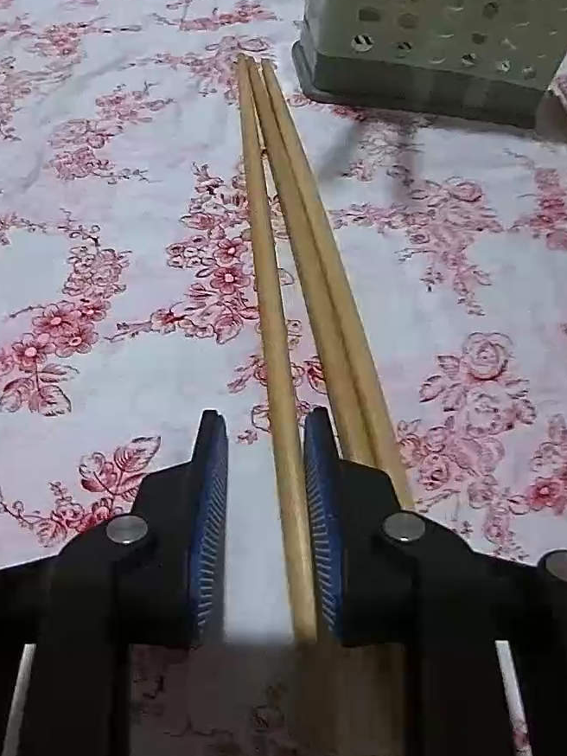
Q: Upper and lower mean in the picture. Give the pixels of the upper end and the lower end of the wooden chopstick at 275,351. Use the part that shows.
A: 241,56 and 308,644
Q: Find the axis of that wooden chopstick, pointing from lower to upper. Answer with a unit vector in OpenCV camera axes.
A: x=-0.11, y=-0.89, z=0.45
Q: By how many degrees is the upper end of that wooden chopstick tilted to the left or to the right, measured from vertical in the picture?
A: 7 deg to the left
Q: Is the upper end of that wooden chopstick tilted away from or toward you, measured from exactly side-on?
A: Away from me
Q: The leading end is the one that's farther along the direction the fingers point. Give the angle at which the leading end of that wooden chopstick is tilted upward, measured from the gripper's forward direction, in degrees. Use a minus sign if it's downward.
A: 39
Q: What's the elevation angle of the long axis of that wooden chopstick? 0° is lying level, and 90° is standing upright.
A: 1 deg
